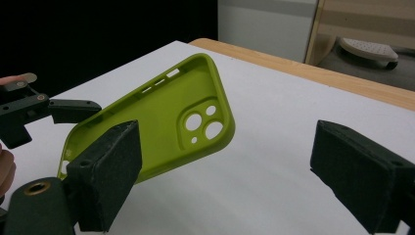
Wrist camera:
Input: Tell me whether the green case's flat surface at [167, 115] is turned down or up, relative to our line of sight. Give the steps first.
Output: Normal (right, down, forward): x=-0.47, y=-0.42, z=-0.78
Result: Up.
